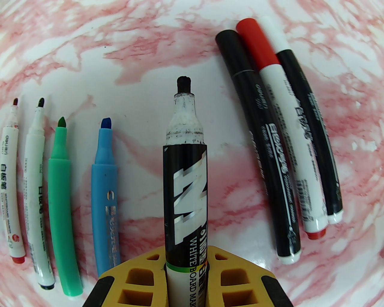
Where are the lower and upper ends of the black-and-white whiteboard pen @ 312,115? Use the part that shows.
335,223 and 263,16
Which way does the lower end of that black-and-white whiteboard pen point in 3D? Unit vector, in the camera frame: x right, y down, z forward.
x=0.27, y=0.96, z=-0.10
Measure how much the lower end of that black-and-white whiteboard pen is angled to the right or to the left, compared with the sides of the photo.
19° right.
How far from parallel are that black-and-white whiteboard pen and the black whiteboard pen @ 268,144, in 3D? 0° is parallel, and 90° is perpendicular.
1°.
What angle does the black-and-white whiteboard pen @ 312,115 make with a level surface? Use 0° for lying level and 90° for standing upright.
1°.
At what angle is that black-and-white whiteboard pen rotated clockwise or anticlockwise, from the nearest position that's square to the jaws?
18° anticlockwise.
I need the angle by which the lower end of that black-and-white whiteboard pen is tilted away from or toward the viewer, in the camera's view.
7° toward.
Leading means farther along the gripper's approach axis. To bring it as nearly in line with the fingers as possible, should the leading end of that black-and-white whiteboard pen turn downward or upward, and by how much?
Turn it 56° down.
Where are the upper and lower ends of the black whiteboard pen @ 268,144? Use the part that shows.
225,30 and 290,263
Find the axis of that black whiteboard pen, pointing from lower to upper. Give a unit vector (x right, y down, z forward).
x=-0.25, y=-0.96, z=0.10
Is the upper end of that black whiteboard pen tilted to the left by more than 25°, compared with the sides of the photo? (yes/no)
No.
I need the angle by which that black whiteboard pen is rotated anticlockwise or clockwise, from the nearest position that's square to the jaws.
17° anticlockwise.
